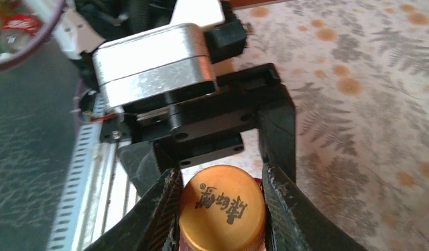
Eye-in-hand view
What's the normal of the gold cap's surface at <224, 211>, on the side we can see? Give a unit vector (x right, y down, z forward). (-0.16, -0.40, -0.90)
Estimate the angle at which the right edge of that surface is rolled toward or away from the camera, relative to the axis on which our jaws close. 8° toward the camera
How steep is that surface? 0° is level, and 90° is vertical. 8°
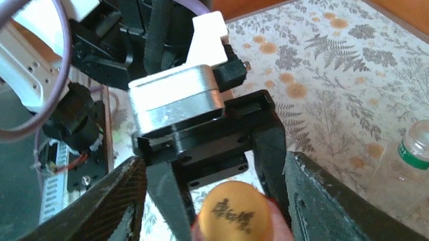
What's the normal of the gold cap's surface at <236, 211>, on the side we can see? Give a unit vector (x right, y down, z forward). (-0.15, -0.51, -0.85)
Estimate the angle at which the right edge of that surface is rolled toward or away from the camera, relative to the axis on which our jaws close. 8° toward the camera
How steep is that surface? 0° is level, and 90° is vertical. 4°
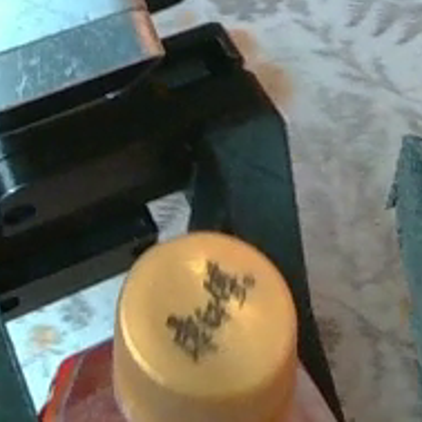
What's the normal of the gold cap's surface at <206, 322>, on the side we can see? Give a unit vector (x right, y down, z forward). (0.08, -0.46, -0.89)
